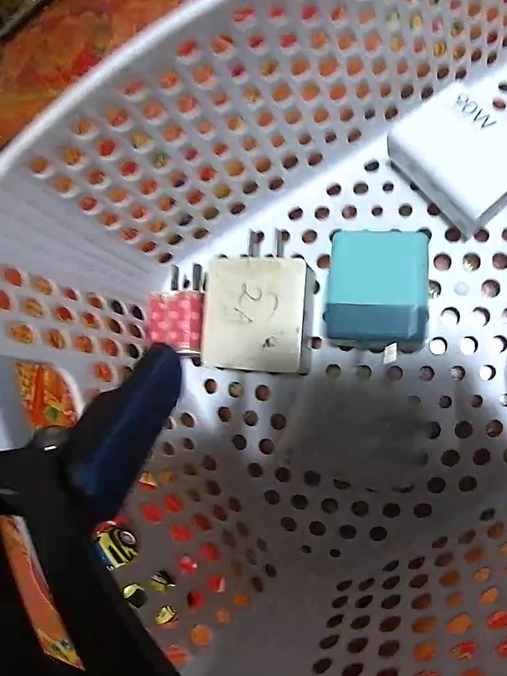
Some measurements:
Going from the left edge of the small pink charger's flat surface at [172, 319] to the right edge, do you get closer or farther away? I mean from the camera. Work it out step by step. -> Normal (right, down, forward): x=-0.26, y=-0.14, z=-0.96
Result: Closer
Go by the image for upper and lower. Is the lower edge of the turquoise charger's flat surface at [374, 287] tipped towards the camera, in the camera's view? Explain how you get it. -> Normal (right, down, forward): x=-0.34, y=-0.12, z=-0.93
Result: Yes
